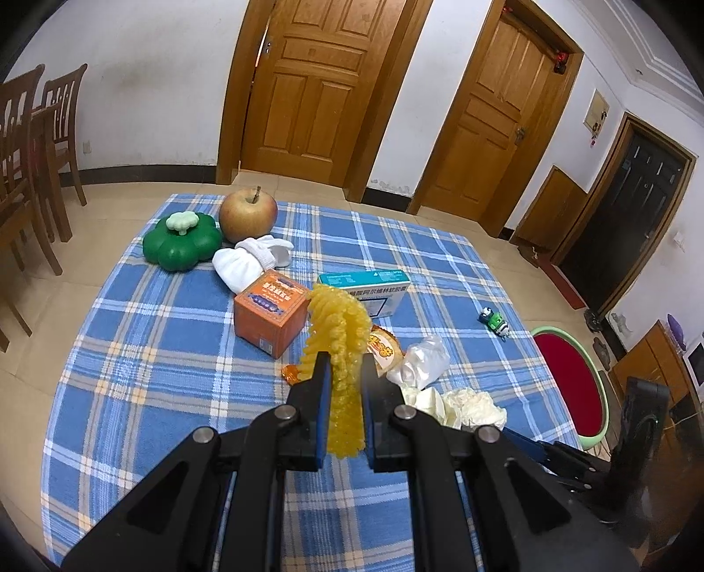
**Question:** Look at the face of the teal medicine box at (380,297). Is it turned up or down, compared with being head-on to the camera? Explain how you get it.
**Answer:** Normal (right, down, forward): x=0.38, y=0.68, z=-0.63
Result: Down

